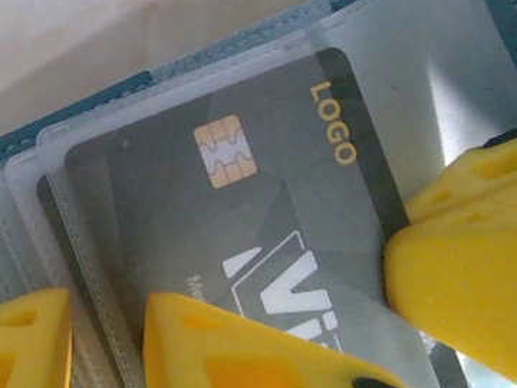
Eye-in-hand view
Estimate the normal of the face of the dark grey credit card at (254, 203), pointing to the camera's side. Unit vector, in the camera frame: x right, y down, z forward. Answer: (0.40, 0.13, -0.91)
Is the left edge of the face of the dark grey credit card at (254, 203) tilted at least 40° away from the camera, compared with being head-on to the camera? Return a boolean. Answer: false
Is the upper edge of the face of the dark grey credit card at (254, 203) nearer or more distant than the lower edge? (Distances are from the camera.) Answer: nearer
